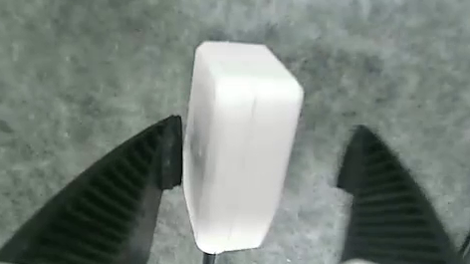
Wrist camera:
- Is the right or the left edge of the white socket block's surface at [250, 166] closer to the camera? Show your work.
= Normal (right, down, forward): x=0.18, y=0.57, z=-0.80
Result: The left edge.
